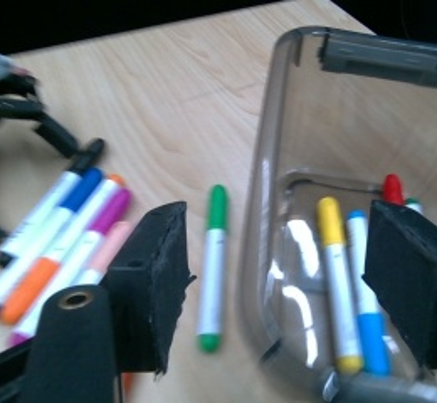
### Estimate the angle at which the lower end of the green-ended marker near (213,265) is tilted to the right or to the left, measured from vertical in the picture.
Left by 5 degrees

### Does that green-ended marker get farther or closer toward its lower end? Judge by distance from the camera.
Closer

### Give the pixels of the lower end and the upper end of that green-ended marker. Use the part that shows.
(206,351) and (220,185)

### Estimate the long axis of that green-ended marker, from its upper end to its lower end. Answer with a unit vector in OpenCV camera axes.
(-0.07, 0.81, -0.58)

